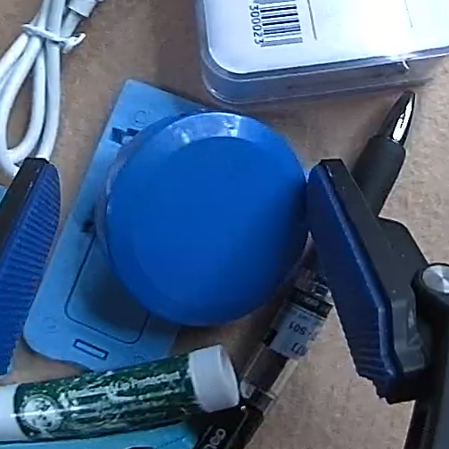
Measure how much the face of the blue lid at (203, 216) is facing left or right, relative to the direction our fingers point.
right by 3°
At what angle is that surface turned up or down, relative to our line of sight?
down by 12°
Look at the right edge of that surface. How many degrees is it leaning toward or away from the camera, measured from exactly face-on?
away from the camera by 6°
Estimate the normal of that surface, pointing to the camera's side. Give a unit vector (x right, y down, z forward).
(0.13, 0.21, -0.97)
